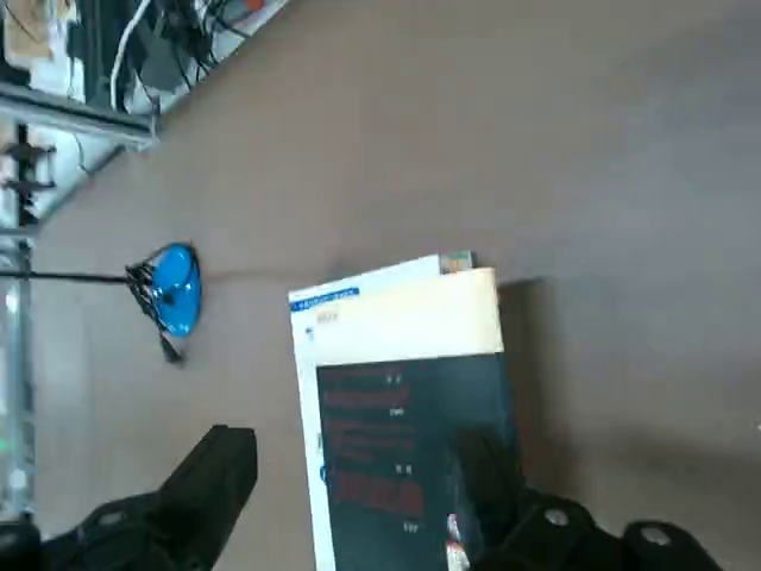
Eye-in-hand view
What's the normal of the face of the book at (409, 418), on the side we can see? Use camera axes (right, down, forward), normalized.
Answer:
(-0.69, -0.04, -0.72)
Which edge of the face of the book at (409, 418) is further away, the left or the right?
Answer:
Left.
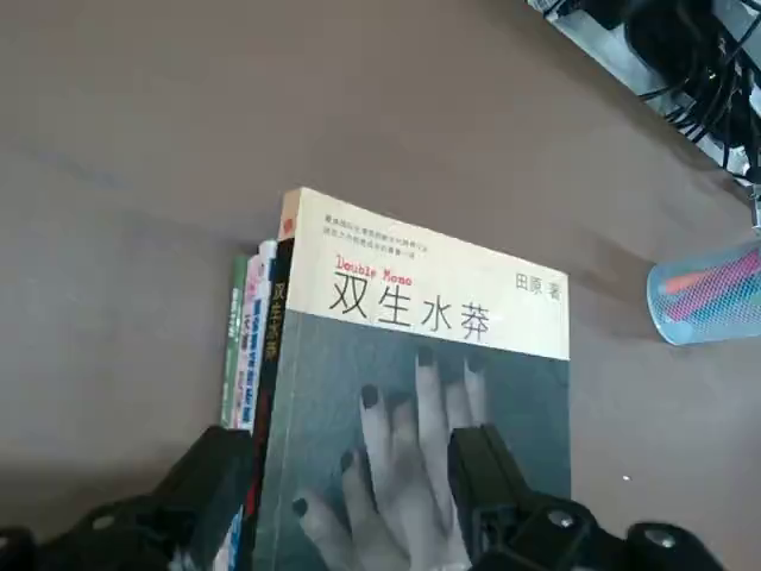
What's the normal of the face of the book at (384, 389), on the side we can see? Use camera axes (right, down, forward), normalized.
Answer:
(0.53, -0.13, -0.84)
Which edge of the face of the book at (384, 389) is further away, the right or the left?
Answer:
Right.
